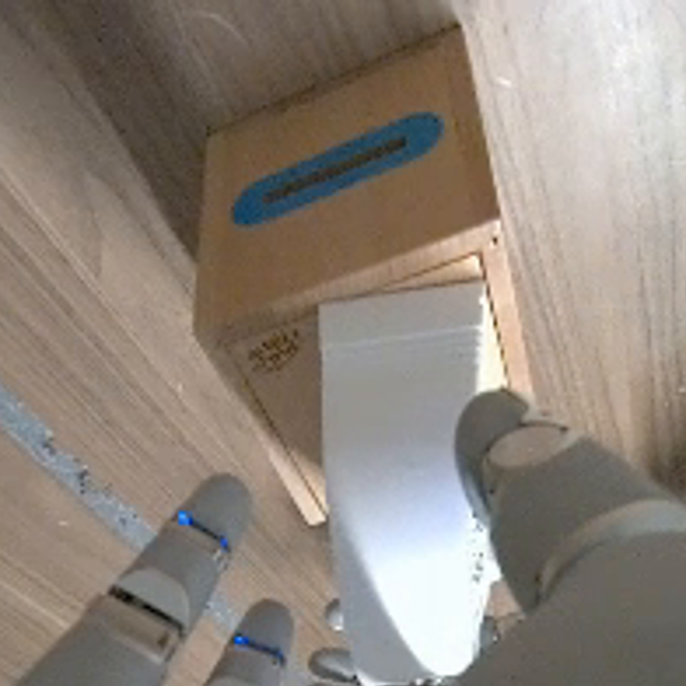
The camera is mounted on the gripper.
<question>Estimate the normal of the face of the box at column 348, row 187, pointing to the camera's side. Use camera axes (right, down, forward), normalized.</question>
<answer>(-0.35, -0.71, -0.61)</answer>
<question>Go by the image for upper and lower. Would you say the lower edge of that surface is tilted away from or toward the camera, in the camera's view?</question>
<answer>toward the camera</answer>
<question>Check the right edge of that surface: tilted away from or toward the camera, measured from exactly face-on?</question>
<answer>toward the camera</answer>
